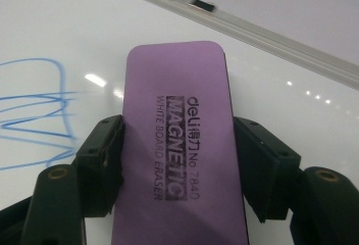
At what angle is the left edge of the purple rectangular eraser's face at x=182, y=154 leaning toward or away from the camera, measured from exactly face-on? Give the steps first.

Normal (right, down, forward): x=-0.01, y=-0.33, z=-0.95
Result: 0 deg.

